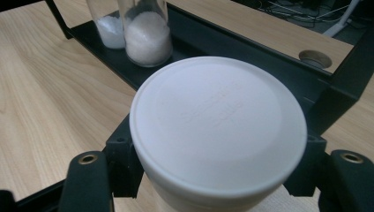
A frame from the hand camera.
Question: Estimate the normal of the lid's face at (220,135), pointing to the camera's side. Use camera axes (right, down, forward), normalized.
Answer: [0.00, -0.62, -0.79]

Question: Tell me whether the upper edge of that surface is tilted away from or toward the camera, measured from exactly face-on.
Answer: Away

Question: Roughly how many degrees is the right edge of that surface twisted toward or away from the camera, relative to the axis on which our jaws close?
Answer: 0 degrees

